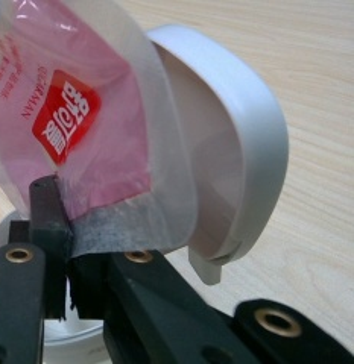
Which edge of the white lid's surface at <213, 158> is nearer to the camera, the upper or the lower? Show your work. Normal (right, down, forward): [-0.86, 0.33, -0.38]
Result: Upper
